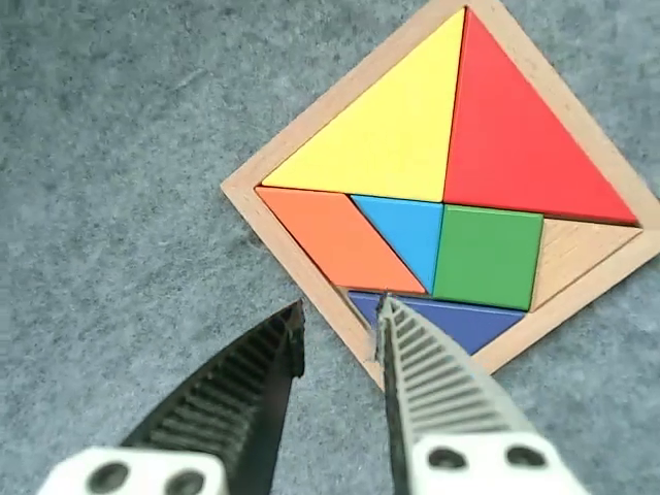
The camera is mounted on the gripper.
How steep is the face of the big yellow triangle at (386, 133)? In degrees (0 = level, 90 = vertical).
1°
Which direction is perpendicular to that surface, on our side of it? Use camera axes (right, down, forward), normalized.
x=-0.12, y=0.08, z=-0.99
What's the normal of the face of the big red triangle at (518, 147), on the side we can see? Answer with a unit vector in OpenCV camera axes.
x=-0.09, y=0.08, z=-0.99
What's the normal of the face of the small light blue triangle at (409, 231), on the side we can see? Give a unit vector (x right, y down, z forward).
x=-0.11, y=0.06, z=-0.99
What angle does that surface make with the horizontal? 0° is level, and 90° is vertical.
1°
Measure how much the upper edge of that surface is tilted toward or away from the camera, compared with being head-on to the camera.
toward by 2°
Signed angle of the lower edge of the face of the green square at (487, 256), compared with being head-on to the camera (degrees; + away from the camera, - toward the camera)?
5
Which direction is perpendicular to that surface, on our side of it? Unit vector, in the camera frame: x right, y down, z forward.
x=-0.10, y=0.07, z=-0.99
